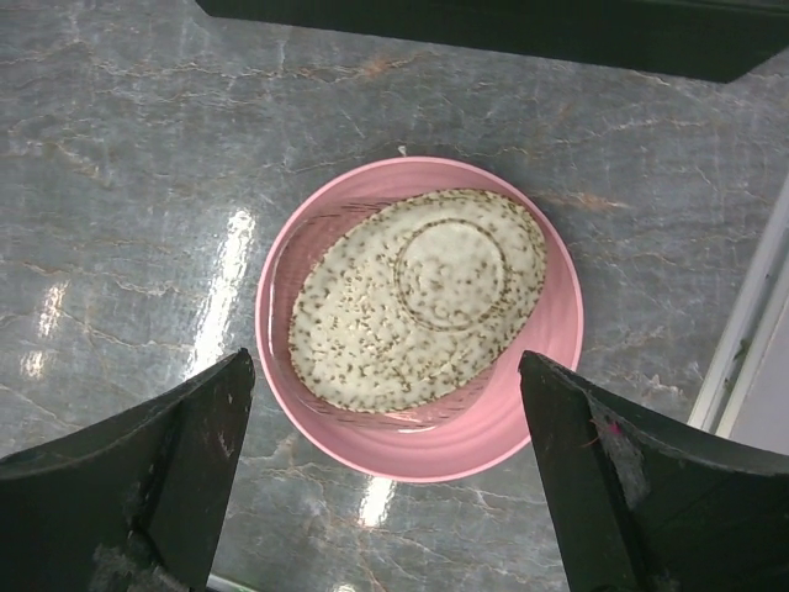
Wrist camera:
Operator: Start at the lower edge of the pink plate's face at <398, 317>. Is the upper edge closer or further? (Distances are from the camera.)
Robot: closer
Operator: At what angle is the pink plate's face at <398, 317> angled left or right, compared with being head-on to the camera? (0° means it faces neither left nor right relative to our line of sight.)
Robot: 13 deg left
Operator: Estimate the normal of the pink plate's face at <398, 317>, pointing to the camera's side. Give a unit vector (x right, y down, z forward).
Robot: (-0.22, 0.10, -0.97)
